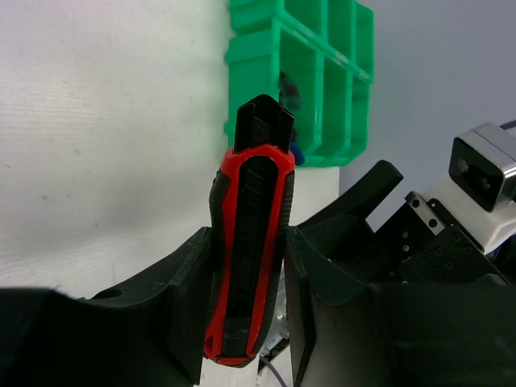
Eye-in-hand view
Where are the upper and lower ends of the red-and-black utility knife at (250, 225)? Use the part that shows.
(264, 94) and (235, 366)

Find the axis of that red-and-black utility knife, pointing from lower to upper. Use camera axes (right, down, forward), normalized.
x=0.11, y=-0.94, z=-0.32

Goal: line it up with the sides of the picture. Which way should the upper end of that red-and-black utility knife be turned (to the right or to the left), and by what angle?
Turn it left by 6 degrees.

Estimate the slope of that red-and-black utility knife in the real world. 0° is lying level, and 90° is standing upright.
12 degrees.

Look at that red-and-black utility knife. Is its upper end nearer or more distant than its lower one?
Nearer.

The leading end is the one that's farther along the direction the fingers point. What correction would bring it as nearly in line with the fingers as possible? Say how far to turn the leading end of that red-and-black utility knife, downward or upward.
Turn it down by 59 degrees.

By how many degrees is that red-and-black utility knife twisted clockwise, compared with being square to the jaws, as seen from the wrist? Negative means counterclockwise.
8

